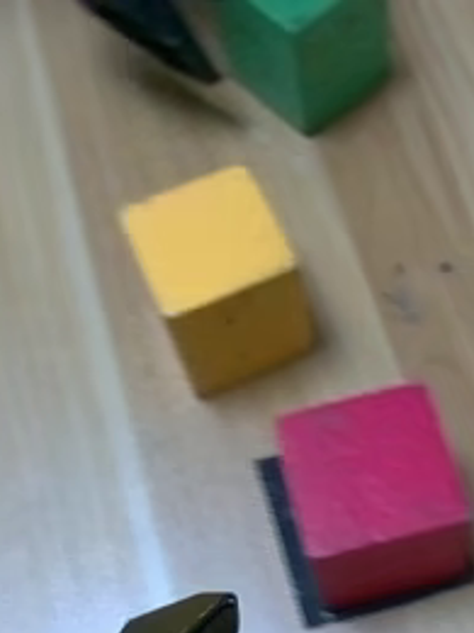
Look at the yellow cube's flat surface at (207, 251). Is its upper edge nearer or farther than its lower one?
Farther
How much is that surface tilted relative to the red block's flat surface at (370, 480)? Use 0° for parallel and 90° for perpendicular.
1°
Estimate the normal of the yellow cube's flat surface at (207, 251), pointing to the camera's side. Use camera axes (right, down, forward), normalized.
[-0.16, -0.59, -0.80]
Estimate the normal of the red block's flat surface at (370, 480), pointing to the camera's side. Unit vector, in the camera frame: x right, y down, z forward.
[-0.16, -0.57, -0.81]
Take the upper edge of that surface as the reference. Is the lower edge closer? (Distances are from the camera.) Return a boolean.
True
